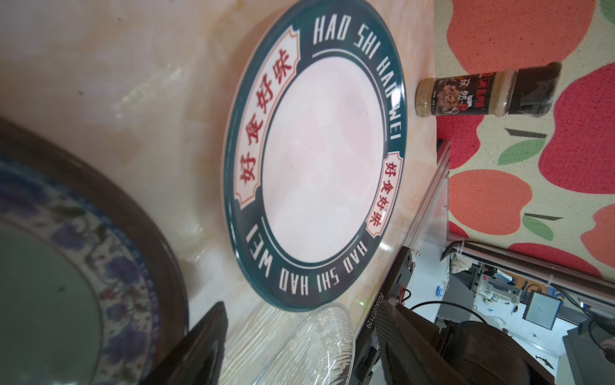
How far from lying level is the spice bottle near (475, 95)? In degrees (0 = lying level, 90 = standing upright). 88 degrees
